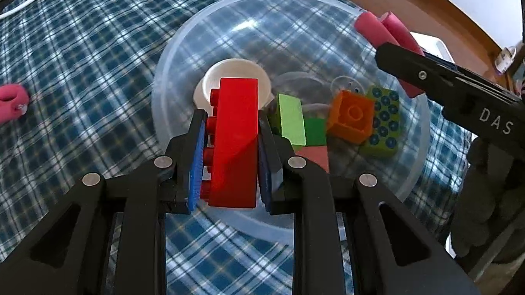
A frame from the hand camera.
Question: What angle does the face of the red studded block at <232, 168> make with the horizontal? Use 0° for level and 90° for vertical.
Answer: 7°

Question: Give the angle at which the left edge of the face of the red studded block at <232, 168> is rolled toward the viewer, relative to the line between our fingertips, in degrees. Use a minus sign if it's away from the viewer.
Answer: 0

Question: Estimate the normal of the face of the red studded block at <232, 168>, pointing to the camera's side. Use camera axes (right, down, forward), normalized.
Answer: [0.14, -0.21, -0.97]

